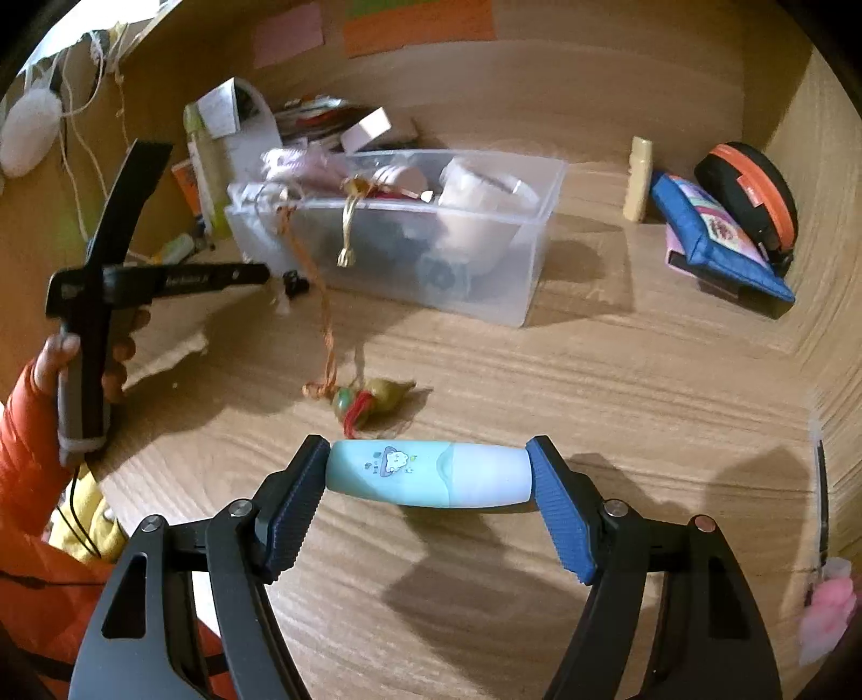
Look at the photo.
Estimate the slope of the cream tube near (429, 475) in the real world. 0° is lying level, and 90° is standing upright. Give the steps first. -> Ends: left (327, 463); right (532, 479)
Axis, right to left (right, down, forward): [-0.99, -0.04, 0.10]
Up: [-0.09, -0.72, -0.69]
Result: 3 degrees
